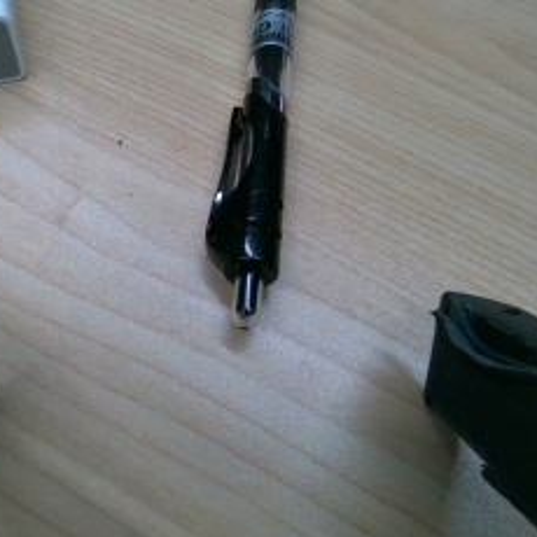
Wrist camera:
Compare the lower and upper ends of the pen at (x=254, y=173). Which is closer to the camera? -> lower
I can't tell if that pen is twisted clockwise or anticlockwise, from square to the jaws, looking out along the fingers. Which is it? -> clockwise
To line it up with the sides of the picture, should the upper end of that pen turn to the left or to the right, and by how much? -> turn it 7 degrees left
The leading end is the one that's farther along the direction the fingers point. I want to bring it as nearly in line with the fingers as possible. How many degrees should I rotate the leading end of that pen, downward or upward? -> turn it 48 degrees down
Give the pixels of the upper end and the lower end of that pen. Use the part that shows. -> (x=275, y=0) and (x=236, y=325)
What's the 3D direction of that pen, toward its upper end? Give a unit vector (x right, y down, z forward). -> x=0.08, y=-0.89, z=0.45
